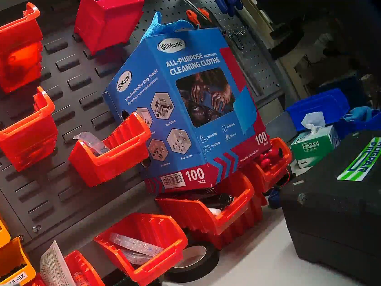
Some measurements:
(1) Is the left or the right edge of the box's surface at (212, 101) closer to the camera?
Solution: the left edge
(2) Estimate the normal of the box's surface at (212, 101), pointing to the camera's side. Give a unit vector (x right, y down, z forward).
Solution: [0.65, -0.22, -0.73]
